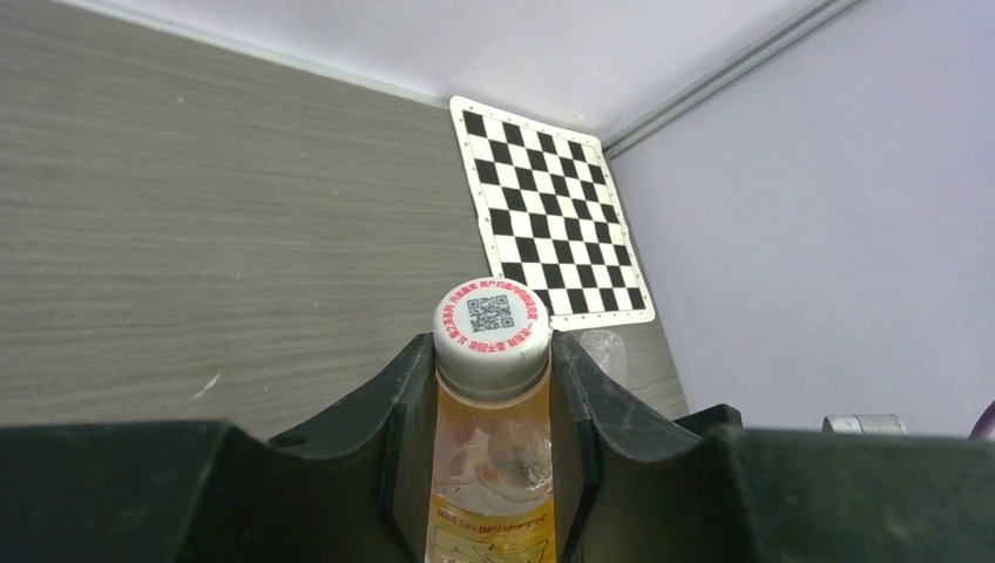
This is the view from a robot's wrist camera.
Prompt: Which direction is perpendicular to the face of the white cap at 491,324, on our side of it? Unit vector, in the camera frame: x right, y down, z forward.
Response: [0.01, -0.60, -0.80]

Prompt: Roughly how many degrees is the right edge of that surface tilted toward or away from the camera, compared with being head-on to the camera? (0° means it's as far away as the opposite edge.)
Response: 0°

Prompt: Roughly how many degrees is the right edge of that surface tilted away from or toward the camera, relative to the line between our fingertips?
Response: 0°

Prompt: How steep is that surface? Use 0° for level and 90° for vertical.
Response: 40°

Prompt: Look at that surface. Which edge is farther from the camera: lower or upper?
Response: the upper edge

